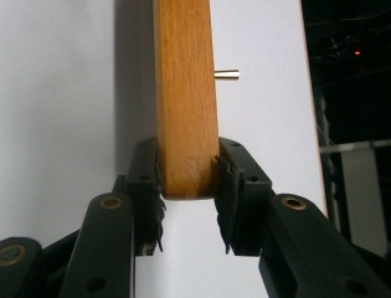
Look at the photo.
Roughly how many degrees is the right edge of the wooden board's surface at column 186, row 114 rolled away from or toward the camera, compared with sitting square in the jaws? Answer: 4 degrees away from the camera
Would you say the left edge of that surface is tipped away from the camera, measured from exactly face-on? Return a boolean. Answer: false
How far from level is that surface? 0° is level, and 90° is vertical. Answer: 34 degrees
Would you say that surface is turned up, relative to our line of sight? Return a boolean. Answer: true
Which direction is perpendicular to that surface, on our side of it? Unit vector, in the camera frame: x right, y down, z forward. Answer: x=0.21, y=-0.12, z=-0.97
